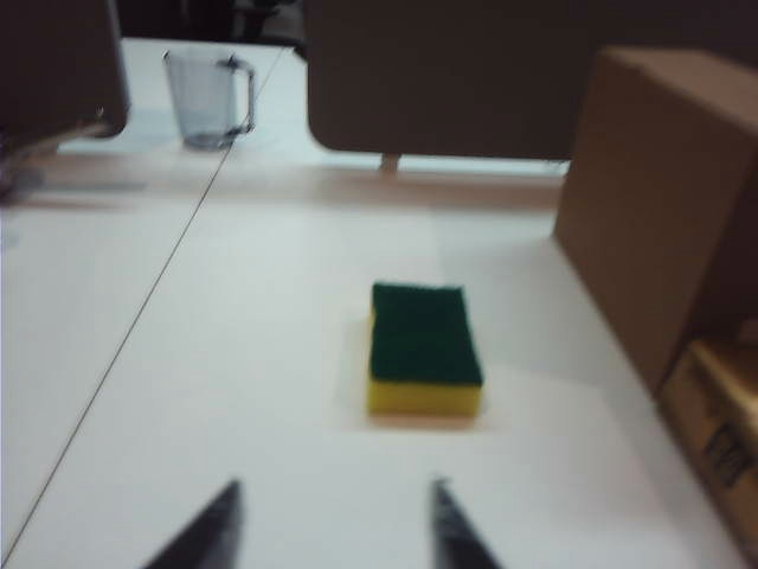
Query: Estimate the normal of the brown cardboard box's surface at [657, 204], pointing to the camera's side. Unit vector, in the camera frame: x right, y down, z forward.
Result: [-1.00, -0.02, -0.04]
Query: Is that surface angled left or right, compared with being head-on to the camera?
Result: Left
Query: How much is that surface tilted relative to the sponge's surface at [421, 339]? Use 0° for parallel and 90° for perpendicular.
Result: 89 degrees
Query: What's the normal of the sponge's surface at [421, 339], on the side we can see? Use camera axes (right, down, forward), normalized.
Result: [0.06, -0.83, -0.55]
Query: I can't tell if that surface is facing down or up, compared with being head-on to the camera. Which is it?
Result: Up
